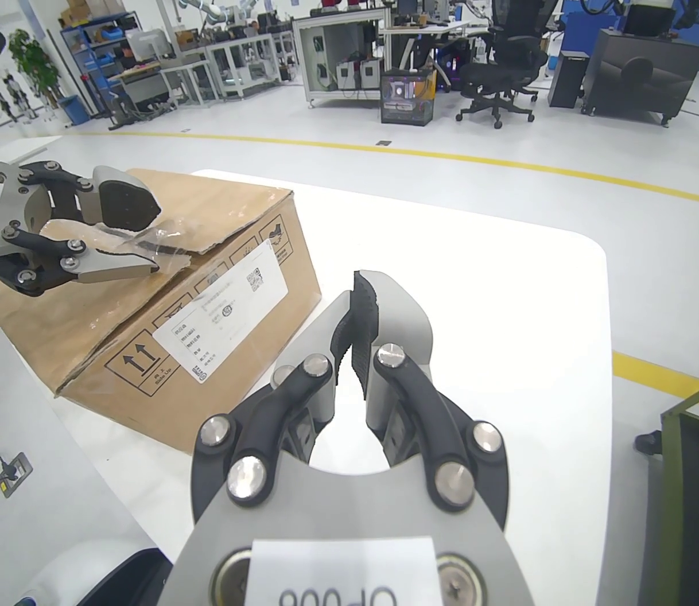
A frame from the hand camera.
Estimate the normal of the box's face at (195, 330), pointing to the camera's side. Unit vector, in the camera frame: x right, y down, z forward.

[0.86, 0.30, -0.41]

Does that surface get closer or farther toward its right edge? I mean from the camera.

farther

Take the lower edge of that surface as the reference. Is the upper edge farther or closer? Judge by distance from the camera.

closer

